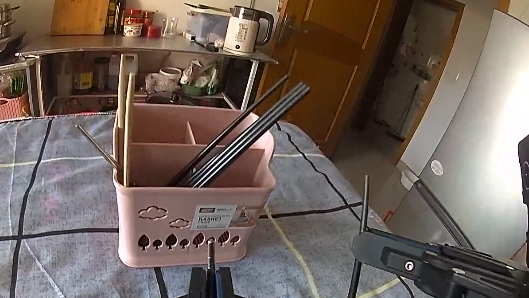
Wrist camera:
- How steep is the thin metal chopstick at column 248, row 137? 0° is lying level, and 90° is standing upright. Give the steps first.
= Ends: right column 307, row 85; left column 189, row 191
Axis, left to right (right, down, forward): (0.74, -0.64, -0.21)
Up: (0.30, -0.83, -0.47)
Result: 58 degrees.
